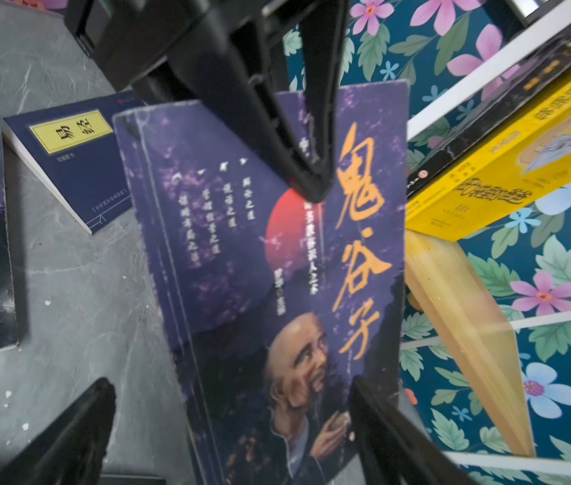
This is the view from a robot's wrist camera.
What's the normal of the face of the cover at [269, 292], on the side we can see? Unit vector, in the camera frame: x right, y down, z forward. x=0.67, y=0.21, z=-0.71
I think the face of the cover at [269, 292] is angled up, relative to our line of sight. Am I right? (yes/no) No
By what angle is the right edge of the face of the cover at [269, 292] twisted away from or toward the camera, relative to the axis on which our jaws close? 30 deg away from the camera
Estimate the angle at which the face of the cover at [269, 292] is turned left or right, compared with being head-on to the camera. 42 deg right
